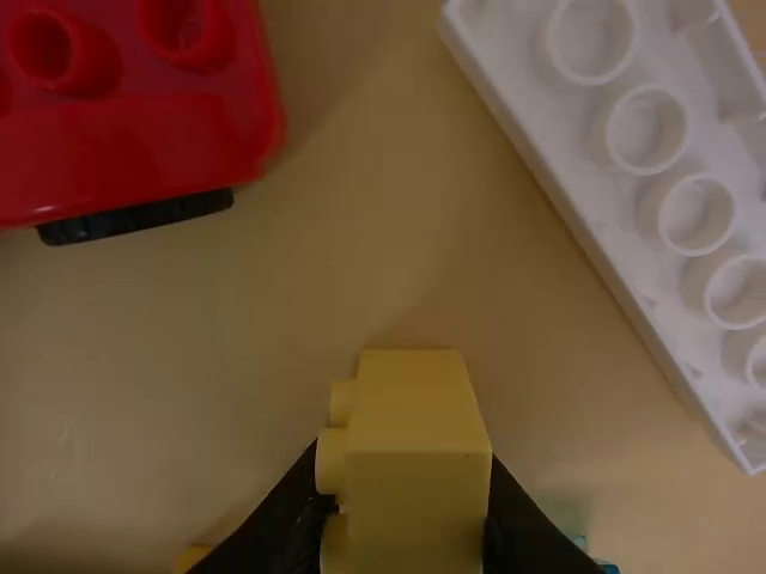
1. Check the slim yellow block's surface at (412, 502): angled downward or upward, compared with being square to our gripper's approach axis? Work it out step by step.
Normal (right, down, forward): x=-0.03, y=0.24, z=-0.97
Fingers: x=0.02, y=-0.43, z=0.90
Result: Upward.
